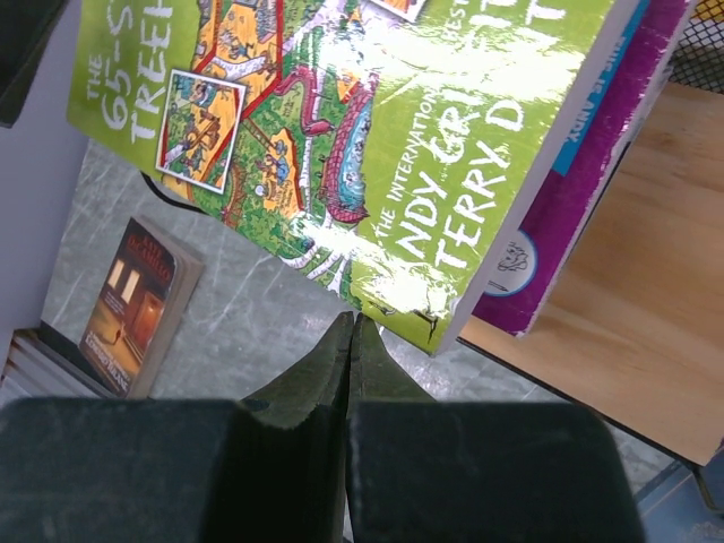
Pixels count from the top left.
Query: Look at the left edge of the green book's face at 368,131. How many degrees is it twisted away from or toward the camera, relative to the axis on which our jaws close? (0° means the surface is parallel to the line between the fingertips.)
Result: away by 28 deg
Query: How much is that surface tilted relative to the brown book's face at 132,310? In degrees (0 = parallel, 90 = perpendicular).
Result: 9 deg
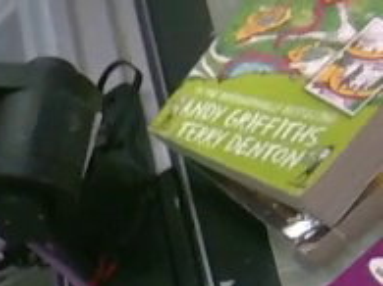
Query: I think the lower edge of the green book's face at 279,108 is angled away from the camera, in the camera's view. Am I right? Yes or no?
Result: no
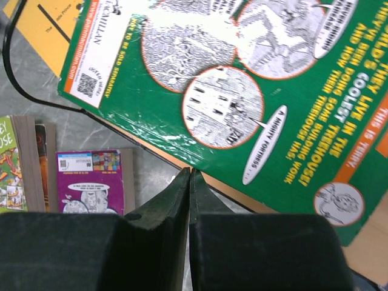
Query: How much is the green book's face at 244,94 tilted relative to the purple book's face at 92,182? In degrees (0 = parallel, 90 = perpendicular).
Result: 6 deg
